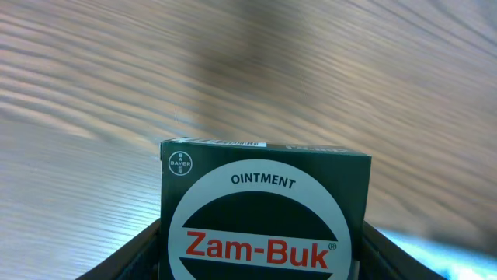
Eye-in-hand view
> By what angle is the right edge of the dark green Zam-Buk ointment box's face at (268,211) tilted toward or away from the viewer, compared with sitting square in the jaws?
3° toward the viewer
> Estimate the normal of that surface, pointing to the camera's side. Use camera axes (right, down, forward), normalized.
(-0.06, 0.02, -1.00)
